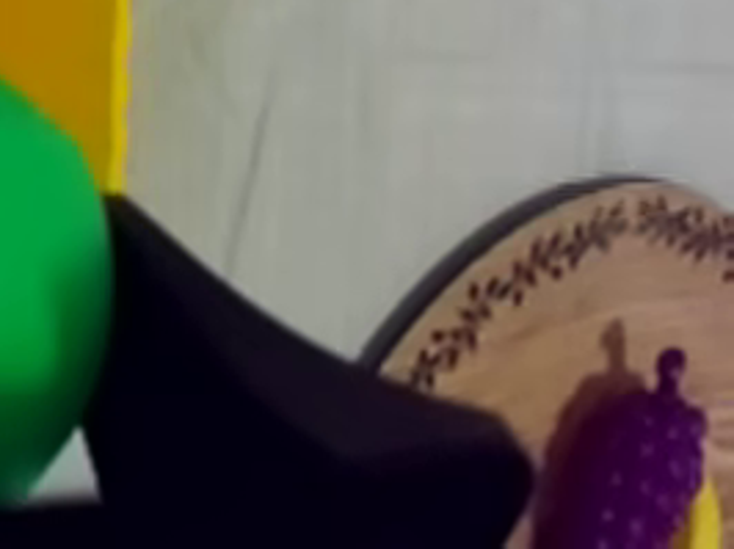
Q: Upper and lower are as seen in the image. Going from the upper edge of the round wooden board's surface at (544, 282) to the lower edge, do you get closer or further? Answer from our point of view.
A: Further.
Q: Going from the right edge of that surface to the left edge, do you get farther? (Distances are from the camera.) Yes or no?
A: No.
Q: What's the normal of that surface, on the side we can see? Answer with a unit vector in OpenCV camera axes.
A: x=0.46, y=0.30, z=-0.84
